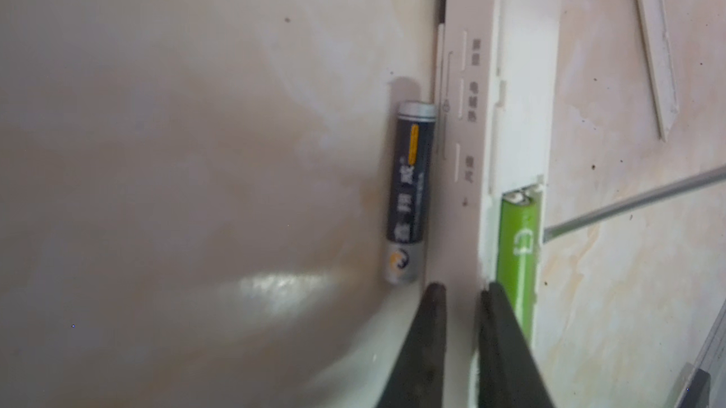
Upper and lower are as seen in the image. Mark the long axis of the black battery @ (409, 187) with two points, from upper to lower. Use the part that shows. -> (417, 101) and (401, 283)
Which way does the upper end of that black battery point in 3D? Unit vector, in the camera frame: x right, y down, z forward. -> (0.04, -0.92, -0.40)
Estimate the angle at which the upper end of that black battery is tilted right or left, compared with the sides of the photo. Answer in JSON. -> {"direction": "right", "degrees": 5}
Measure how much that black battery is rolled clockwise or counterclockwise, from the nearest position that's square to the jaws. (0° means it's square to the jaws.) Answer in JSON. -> {"direction": "clockwise", "degrees": 7}
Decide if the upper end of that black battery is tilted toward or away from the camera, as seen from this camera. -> Toward.
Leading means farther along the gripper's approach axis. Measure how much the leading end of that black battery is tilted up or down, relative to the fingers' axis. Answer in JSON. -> {"direction": "up", "degrees": 70}
